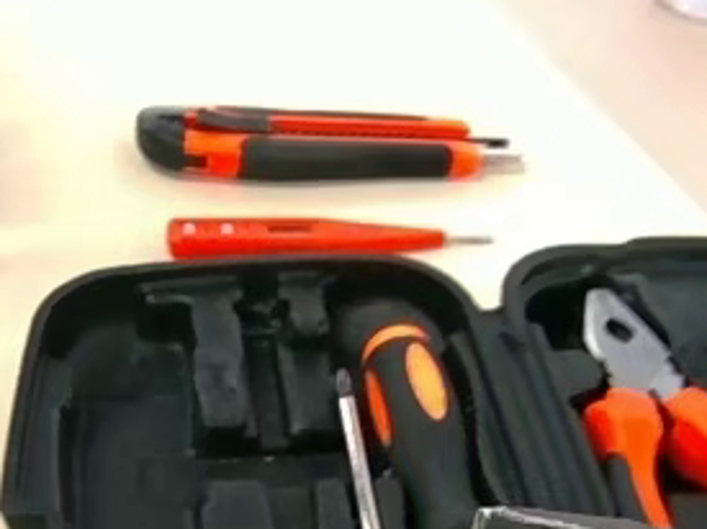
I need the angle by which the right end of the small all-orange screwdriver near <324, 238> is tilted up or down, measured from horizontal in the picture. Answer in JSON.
{"direction": "down", "degrees": 1}
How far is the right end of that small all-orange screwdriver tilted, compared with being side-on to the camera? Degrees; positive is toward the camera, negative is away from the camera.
-20
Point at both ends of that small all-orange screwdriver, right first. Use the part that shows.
<489, 240> and <168, 236>
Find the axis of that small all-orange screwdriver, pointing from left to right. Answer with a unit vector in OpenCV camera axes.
[0.93, 0.03, 0.37]
